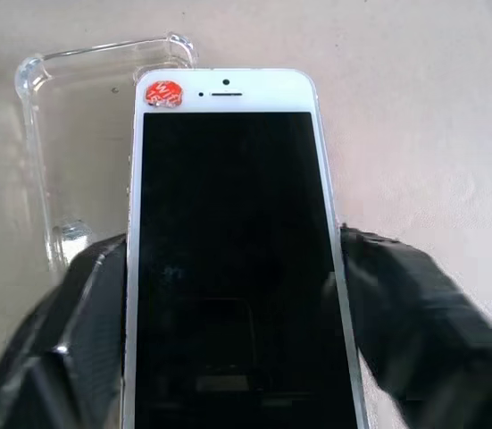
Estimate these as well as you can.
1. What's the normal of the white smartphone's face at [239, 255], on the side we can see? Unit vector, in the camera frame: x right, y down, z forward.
x=0.15, y=-0.37, z=-0.92
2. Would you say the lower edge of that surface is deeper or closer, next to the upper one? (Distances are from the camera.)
Closer.
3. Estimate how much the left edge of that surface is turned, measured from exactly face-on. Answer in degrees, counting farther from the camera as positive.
-8
